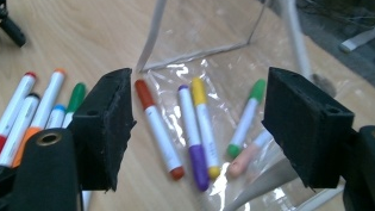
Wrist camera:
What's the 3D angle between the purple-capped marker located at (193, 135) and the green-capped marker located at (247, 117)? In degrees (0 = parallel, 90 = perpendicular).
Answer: 37°
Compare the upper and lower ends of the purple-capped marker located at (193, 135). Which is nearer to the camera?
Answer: the lower end
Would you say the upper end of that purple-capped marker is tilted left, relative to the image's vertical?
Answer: yes
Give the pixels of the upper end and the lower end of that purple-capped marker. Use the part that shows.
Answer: (182, 85) and (205, 190)
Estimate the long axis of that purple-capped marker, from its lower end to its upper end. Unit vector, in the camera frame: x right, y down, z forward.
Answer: (-0.18, -0.82, 0.54)
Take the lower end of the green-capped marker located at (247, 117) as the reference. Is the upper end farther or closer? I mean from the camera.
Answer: farther
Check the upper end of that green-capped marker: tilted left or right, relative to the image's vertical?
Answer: right
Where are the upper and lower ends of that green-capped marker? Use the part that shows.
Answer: (262, 79) and (231, 156)
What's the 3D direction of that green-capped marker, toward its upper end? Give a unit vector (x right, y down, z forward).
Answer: (0.45, -0.68, 0.58)
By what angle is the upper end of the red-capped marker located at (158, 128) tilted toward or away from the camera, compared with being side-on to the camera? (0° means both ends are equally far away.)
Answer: 24° away from the camera
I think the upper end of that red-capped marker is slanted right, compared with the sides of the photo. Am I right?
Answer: no
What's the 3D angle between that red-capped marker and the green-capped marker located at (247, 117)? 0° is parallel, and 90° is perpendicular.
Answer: 53°
